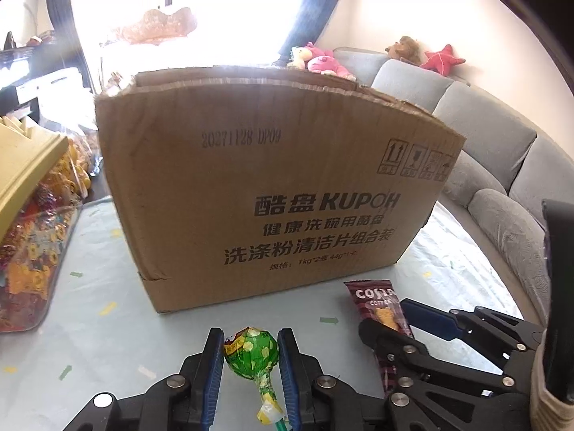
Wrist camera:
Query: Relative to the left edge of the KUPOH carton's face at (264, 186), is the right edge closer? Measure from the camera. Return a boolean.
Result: false
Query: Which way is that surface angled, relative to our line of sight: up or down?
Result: down
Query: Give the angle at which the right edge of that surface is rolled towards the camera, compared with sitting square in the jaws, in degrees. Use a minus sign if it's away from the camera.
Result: -15
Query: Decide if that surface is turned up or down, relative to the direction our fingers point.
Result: down
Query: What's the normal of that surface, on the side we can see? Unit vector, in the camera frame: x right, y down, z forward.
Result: x=0.36, y=0.62, z=-0.69
